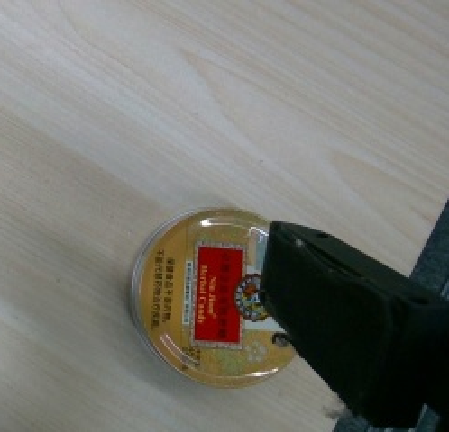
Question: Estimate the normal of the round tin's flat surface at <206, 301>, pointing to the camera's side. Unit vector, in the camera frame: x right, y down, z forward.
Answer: [0.43, -0.10, -0.90]

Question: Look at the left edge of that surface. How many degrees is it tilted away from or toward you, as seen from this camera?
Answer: 23° toward me

